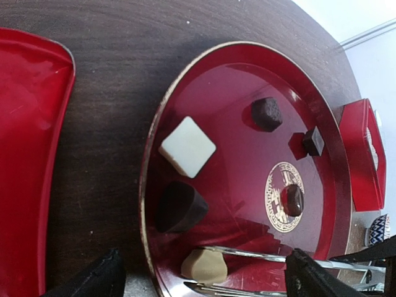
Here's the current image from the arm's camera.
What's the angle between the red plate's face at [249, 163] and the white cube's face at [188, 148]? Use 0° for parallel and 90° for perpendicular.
1 degree
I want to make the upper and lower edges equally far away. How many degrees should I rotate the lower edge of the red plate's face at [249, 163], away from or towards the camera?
turn it 12 degrees away from the camera
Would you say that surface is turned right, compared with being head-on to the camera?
yes
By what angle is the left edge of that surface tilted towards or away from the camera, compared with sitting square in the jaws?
34 degrees towards
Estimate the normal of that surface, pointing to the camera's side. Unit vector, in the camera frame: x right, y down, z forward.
(0.54, -0.19, -0.82)
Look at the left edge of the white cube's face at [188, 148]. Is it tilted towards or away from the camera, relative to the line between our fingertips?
towards
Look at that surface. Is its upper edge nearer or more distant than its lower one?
more distant
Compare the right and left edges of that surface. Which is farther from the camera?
right
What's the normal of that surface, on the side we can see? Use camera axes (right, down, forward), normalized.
(0.52, -0.20, -0.83)
